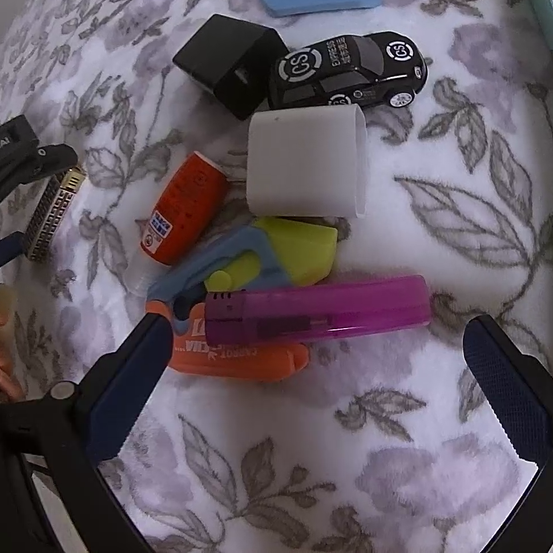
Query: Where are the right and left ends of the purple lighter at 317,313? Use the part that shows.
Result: 429,299 and 204,320
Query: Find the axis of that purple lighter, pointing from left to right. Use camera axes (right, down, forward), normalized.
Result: [0.99, -0.08, -0.07]
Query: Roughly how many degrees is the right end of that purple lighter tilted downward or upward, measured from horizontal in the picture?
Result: 5° up
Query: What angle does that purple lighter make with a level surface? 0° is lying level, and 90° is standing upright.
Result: 19°
